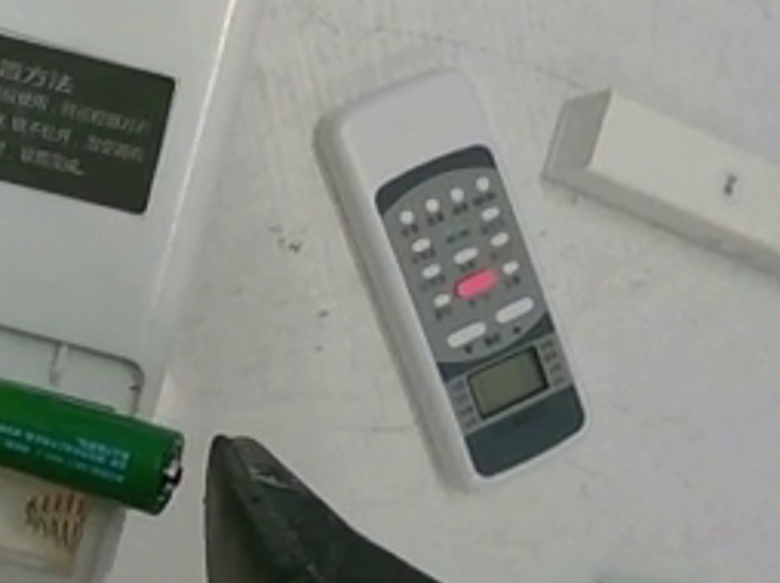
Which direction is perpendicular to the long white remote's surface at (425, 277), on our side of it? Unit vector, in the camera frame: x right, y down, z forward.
[0.45, 0.00, -0.89]
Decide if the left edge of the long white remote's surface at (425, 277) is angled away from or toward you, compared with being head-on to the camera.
toward
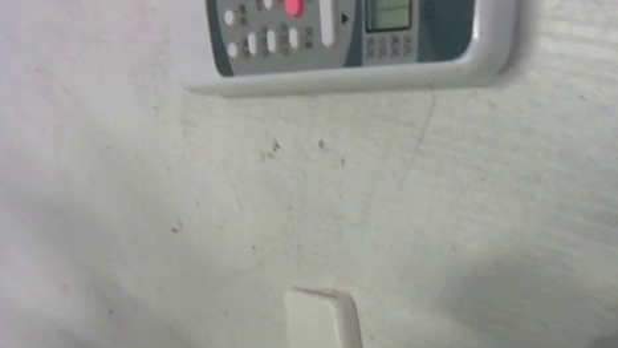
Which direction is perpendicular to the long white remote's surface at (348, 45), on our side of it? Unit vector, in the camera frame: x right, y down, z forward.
[-0.70, 0.10, -0.70]
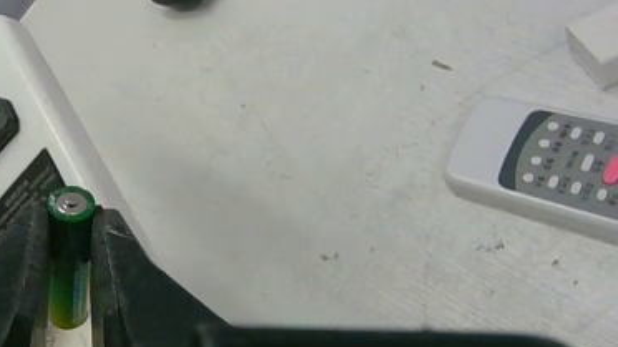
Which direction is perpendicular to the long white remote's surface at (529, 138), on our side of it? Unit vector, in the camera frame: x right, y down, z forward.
[-0.37, -0.43, -0.82]
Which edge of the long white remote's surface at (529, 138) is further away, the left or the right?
left
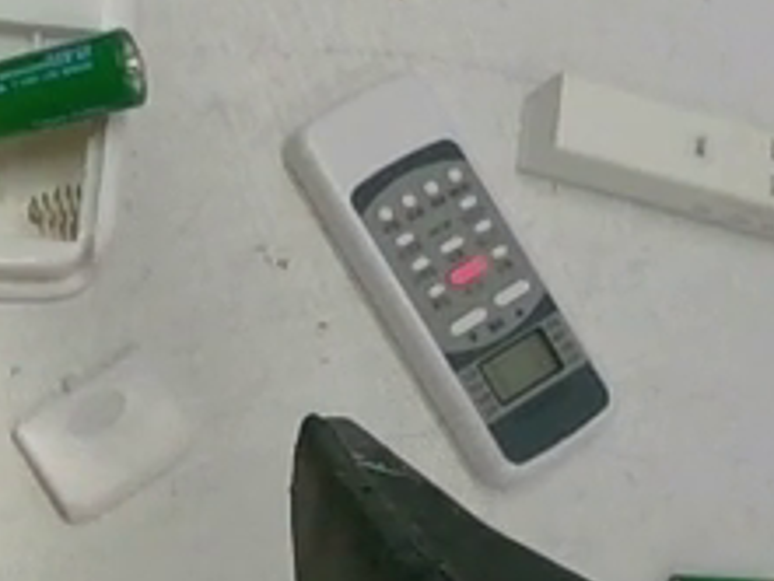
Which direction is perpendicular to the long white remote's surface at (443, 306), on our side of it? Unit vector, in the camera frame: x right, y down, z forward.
[0.39, -0.23, -0.89]
